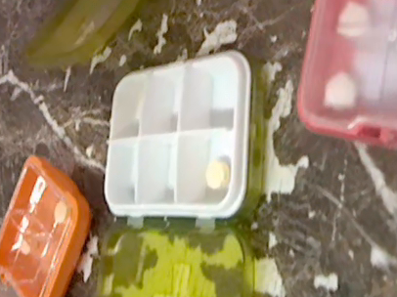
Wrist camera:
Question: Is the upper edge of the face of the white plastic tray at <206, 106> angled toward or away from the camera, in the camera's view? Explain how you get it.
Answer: Normal (right, down, forward): [-0.68, -0.14, -0.72]
Result: Away from the camera.

